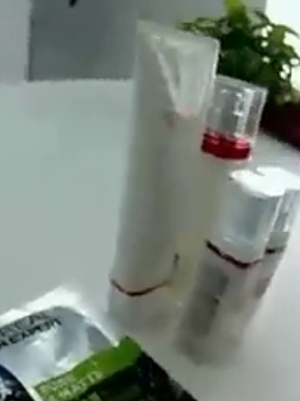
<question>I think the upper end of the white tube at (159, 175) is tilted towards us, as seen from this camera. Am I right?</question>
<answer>yes</answer>
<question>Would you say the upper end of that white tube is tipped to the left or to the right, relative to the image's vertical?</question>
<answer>right</answer>
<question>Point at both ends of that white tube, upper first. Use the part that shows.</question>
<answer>(181, 28) and (128, 325)</answer>
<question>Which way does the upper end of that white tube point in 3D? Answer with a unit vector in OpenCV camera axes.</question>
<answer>x=0.18, y=-0.91, z=-0.37</answer>
